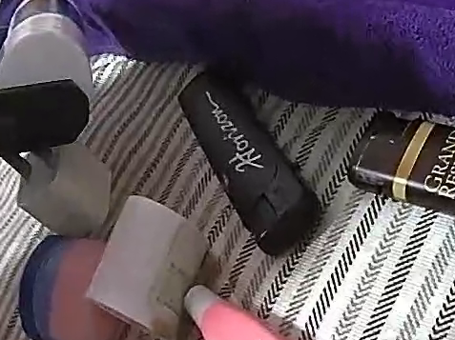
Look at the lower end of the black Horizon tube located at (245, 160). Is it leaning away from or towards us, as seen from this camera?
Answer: towards us
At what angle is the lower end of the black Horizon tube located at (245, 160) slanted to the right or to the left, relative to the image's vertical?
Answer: to the right by 33 degrees
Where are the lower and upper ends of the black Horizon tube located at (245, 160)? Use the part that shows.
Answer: (302, 243) and (194, 74)
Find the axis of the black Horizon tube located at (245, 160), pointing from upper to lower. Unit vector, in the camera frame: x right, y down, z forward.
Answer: (0.37, 0.57, -0.73)
